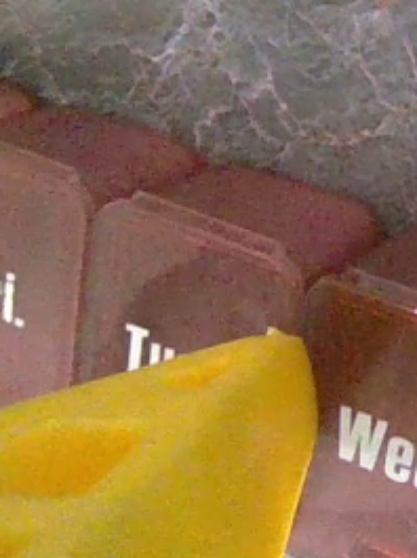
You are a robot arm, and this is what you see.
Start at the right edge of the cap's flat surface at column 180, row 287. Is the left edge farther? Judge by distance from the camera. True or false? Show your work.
Normal (right, down, forward): x=-0.59, y=0.36, z=-0.72
Result: true

